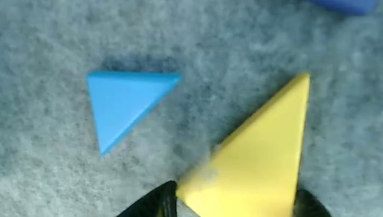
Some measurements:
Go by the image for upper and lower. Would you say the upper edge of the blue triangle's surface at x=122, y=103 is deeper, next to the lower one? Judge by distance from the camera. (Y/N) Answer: N
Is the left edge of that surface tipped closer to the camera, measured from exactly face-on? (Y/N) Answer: N
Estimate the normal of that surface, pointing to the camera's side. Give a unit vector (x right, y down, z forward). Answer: x=-0.13, y=0.32, z=-0.94
